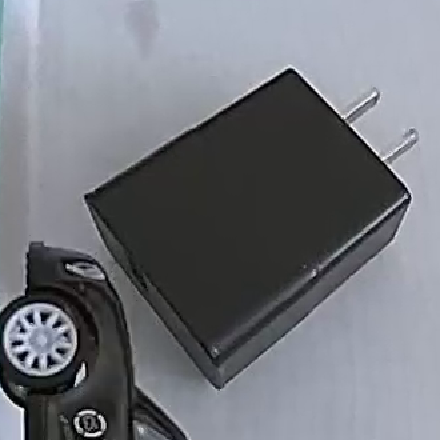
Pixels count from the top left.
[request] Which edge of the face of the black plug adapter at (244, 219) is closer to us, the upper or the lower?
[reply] The lower edge.
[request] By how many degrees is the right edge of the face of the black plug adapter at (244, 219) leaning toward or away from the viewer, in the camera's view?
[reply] Away from the viewer by 4°.
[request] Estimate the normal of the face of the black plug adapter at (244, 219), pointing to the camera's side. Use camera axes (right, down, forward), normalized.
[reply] x=0.03, y=-0.40, z=-0.92
